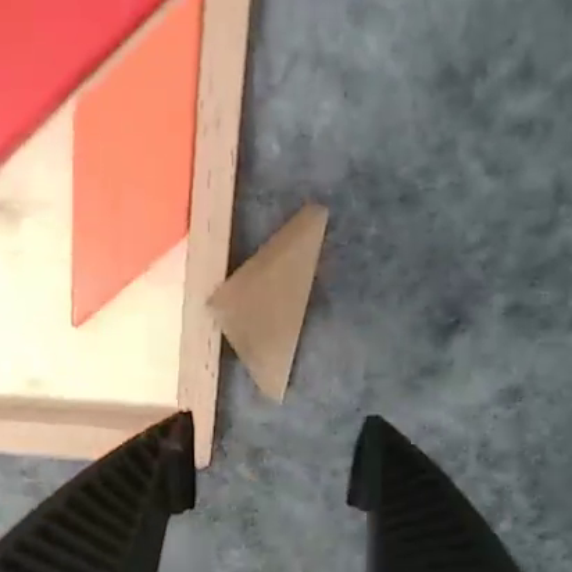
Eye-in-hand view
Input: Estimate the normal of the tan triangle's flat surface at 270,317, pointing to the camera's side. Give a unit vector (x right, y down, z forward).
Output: [0.31, 0.30, -0.90]
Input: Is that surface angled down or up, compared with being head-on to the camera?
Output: down
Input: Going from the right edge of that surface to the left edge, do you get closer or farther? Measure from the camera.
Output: closer
